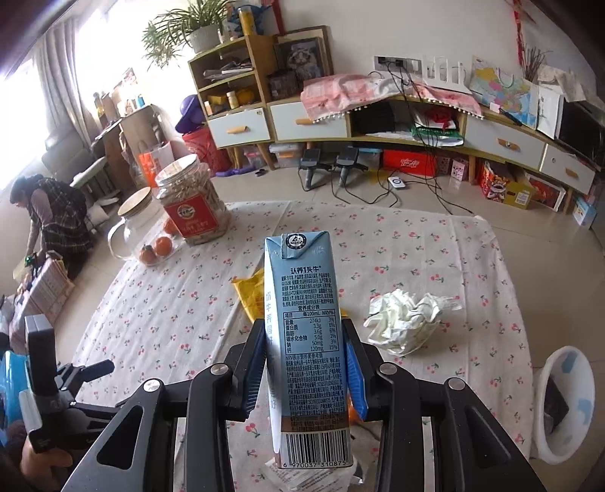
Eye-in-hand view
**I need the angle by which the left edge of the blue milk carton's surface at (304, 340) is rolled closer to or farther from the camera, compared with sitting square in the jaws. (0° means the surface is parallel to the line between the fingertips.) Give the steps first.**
Normal (right, down, forward): (-0.02, -0.52, -0.86)
Line between the fingertips: (1.00, 0.00, 0.00)
Result: 1 degree farther from the camera

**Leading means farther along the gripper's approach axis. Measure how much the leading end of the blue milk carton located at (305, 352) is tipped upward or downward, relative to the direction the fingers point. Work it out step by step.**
Ends: upper (298, 232); lower (312, 470)
Axis, lower to upper (right, down, forward): (-0.05, -0.85, 0.52)
Fingers: (0.00, -0.17, 0.99)
Result: 49 degrees upward

